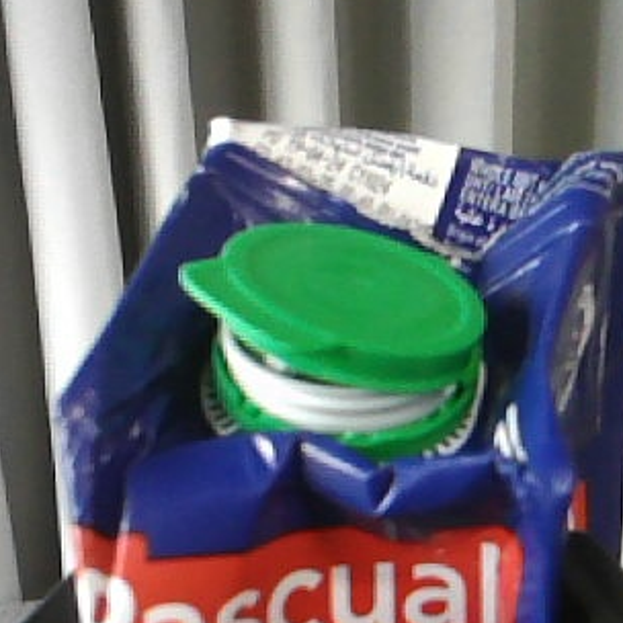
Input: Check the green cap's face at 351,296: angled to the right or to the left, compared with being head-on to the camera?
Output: right
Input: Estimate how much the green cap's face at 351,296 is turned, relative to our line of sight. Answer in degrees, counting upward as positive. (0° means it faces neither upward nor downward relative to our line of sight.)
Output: 61
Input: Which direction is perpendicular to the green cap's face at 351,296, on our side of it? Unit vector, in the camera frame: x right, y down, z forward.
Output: x=0.18, y=-0.85, z=-0.50
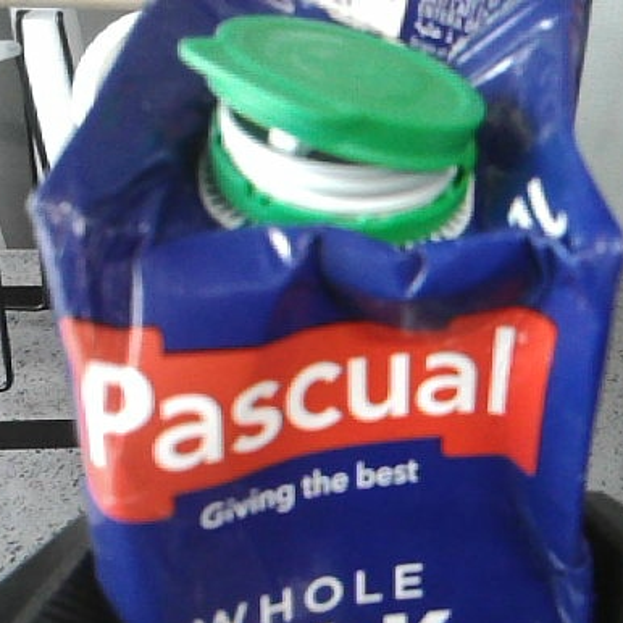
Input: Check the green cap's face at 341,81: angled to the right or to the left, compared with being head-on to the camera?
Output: right
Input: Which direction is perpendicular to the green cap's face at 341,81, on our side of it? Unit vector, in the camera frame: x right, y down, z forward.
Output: x=0.16, y=-0.75, z=-0.64
